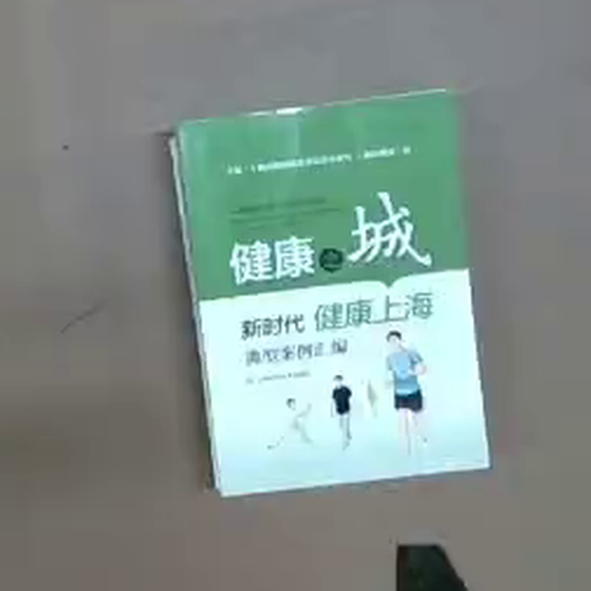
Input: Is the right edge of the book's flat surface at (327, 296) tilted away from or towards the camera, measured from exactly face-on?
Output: Away
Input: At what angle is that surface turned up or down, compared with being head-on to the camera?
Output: 8 degrees down
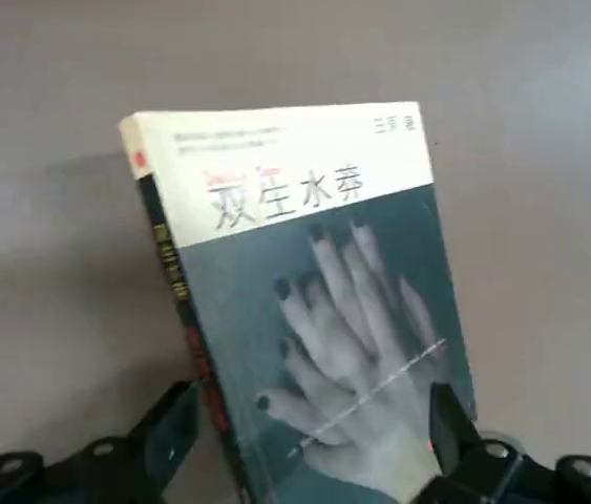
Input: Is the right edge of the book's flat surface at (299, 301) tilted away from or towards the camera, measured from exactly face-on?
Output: Away
